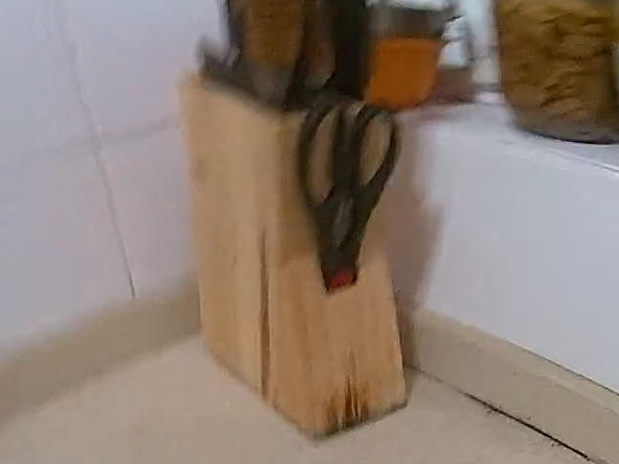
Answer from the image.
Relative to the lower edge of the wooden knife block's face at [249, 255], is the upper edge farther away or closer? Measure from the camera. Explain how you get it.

Normal (right, down, forward): [-0.82, 0.24, -0.52]
Result: Closer.

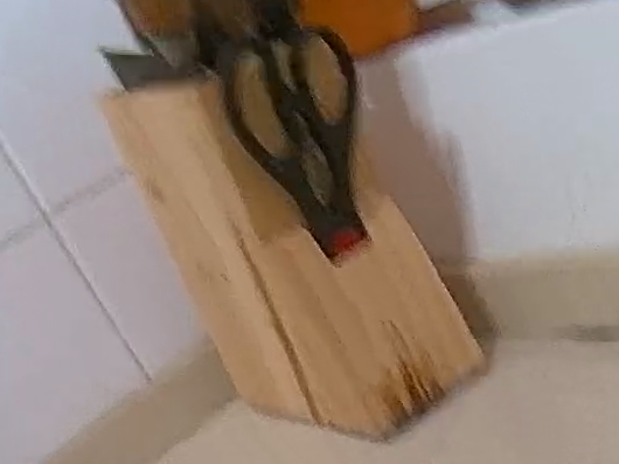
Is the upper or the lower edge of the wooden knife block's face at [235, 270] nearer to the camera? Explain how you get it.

Normal (right, down, forward): [-0.75, 0.46, -0.48]
Result: The upper edge.

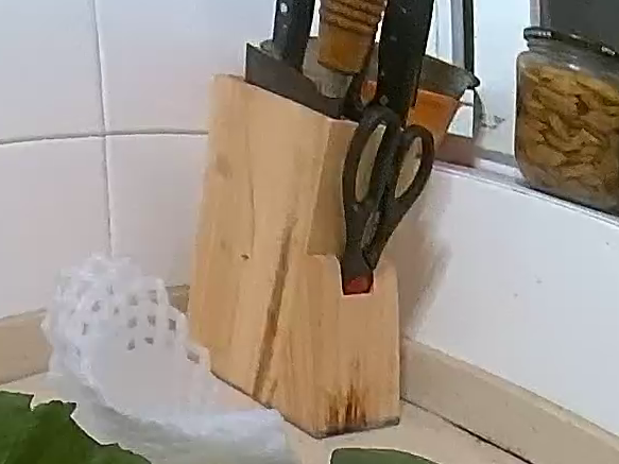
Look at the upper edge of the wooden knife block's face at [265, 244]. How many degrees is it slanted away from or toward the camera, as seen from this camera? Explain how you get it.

Normal (right, down, forward): [-0.76, 0.04, -0.65]
Result: Toward the camera by 6°.

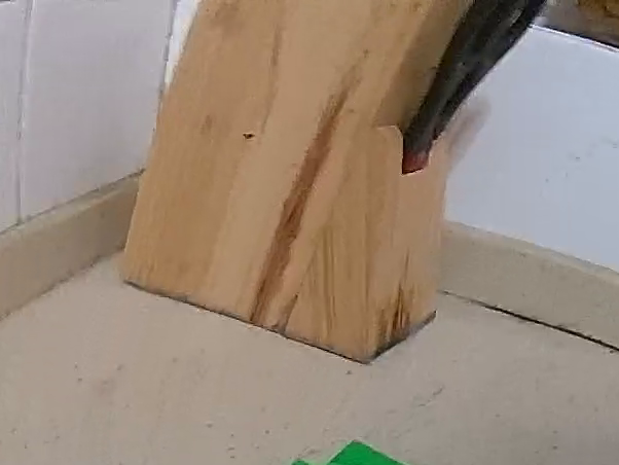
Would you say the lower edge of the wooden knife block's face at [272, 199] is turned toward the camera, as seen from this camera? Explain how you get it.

Normal (right, down, forward): [-0.53, 0.21, -0.82]
Result: No.

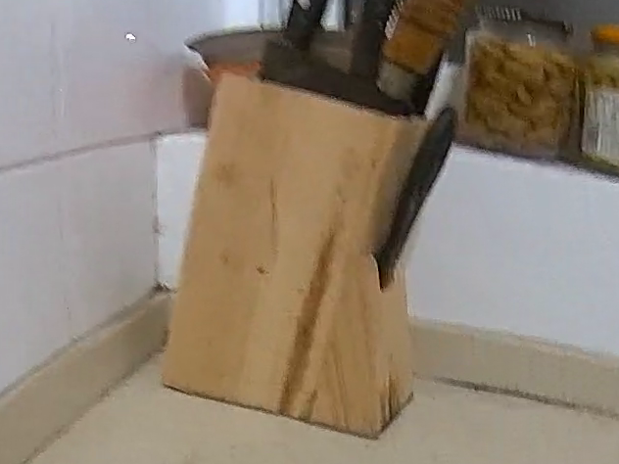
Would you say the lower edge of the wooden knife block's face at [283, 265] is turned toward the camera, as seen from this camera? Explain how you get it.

Normal (right, down, forward): [-0.41, 0.16, -0.90]
Result: No.

